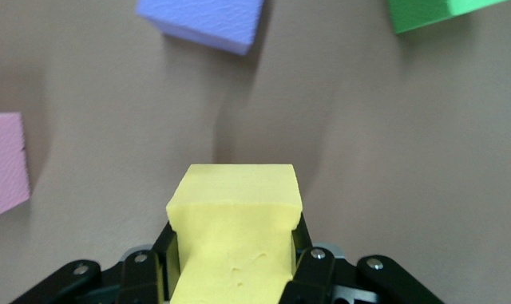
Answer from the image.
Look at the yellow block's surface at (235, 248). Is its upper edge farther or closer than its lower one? Closer
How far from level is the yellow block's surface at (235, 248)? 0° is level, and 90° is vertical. 7°
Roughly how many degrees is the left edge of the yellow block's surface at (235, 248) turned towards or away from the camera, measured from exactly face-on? 5° away from the camera
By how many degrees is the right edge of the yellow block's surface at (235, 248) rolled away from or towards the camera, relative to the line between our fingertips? 1° towards the camera
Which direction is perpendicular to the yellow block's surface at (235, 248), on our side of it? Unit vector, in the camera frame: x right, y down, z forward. [-0.02, 0.15, -0.99]
